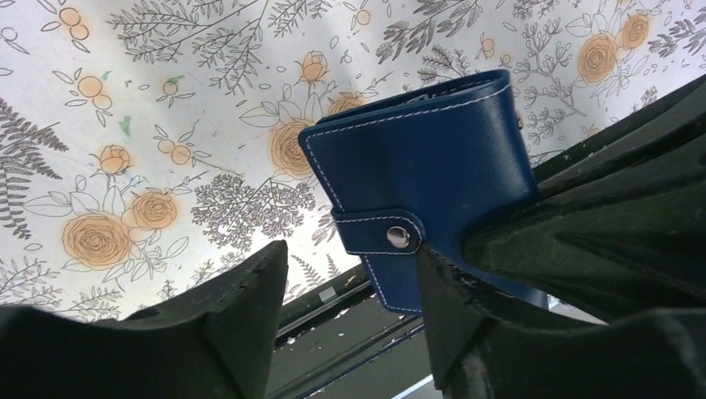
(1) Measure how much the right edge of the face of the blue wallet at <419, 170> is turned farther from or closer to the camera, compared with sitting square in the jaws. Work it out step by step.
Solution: Normal (right, down, forward): x=-0.32, y=0.59, z=-0.74
Line between the fingertips: x=1.00, y=0.00, z=0.00
Result: 18 degrees closer
